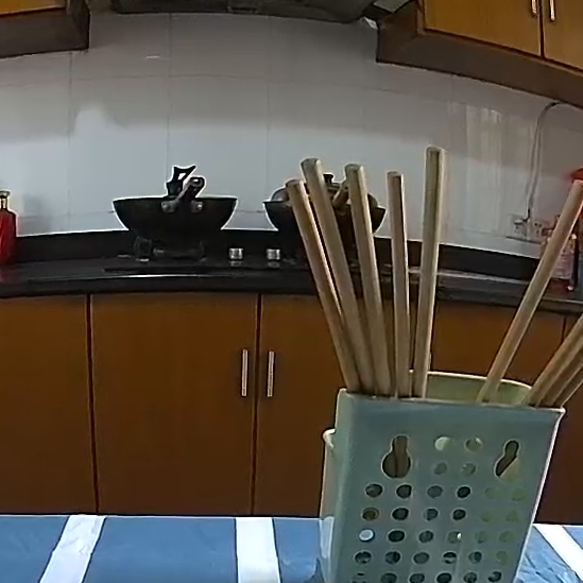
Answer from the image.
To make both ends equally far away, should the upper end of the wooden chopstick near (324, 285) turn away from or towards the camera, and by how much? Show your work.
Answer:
Ends: upper (293, 179); lower (353, 392)
Axis, lower to upper (right, down, forward): x=-0.26, y=-0.84, z=-0.48
Result: turn it away from the camera by 30°
